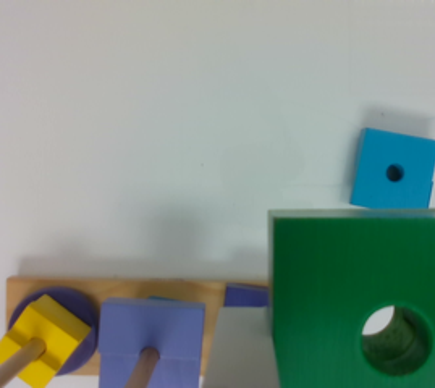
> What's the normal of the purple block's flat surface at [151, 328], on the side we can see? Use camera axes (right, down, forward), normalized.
x=-0.03, y=-0.02, z=-1.00
